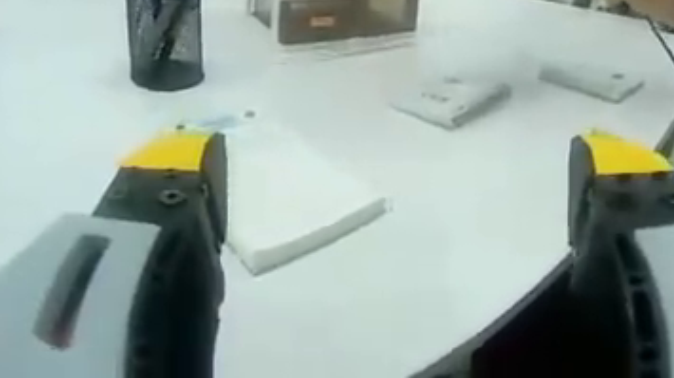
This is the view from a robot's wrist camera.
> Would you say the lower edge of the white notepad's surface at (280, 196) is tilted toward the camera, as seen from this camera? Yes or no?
Yes.
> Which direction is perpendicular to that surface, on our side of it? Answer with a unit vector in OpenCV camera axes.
(0.02, -0.78, -0.62)
